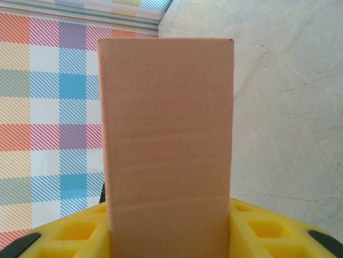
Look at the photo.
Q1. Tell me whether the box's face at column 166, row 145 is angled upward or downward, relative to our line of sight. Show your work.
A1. Normal (right, down, forward): x=0.15, y=0.13, z=-0.98
Result: Down.

